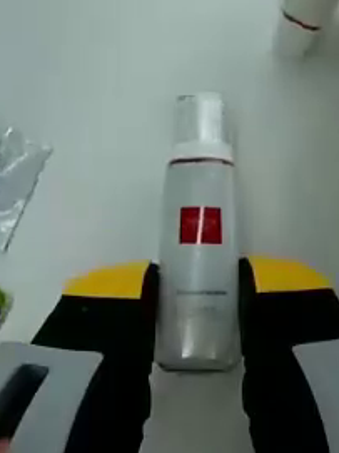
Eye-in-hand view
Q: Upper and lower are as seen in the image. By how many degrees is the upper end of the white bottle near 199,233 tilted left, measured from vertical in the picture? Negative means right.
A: -1
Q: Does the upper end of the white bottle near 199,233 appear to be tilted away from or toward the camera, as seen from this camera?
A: Away.
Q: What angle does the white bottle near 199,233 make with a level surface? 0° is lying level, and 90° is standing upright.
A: 19°.
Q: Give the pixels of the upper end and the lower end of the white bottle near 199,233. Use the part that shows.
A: 200,94 and 196,370
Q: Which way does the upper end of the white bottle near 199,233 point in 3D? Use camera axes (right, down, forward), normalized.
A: [0.06, -0.87, 0.49]
